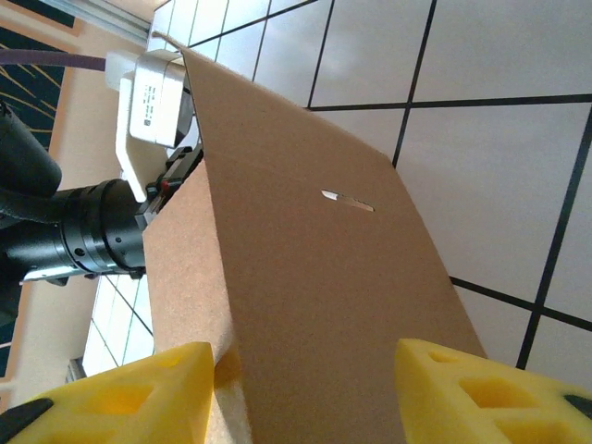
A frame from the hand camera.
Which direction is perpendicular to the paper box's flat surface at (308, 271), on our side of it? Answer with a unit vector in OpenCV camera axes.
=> (0.62, -0.54, -0.57)
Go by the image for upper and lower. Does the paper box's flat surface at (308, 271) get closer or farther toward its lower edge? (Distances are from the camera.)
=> Closer.
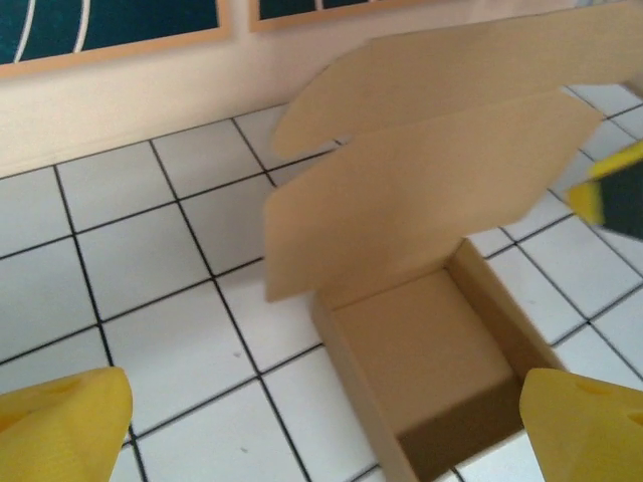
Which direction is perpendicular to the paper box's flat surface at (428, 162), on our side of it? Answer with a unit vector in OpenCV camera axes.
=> (0.39, 0.79, -0.47)
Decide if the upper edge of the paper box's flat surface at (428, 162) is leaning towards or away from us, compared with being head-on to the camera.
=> Towards.
